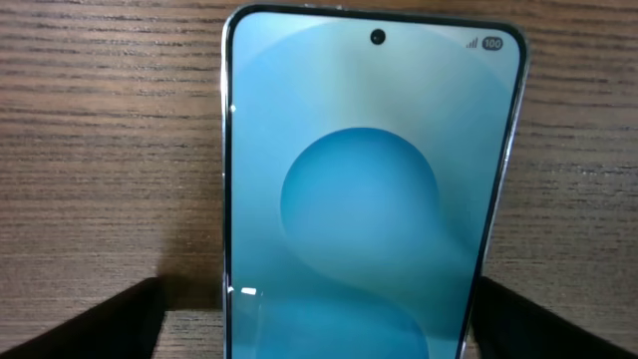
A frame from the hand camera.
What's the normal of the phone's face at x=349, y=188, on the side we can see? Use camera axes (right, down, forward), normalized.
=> (0.00, 0.23, -0.97)
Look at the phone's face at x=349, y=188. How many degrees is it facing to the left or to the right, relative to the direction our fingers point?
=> 0°
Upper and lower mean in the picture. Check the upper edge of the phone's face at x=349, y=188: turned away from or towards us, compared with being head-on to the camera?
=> towards us
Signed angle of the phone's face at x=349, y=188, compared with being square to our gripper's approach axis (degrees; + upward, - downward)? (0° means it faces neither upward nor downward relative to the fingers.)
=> 13
